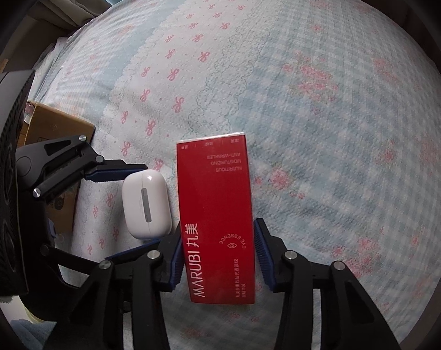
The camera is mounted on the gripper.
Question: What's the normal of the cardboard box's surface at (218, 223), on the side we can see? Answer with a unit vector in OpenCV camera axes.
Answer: x=-0.17, y=-0.12, z=-0.98

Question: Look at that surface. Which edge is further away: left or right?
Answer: The left edge.

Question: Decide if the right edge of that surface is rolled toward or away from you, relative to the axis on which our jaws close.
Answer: Toward me.

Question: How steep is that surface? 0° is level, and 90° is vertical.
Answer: 4°.

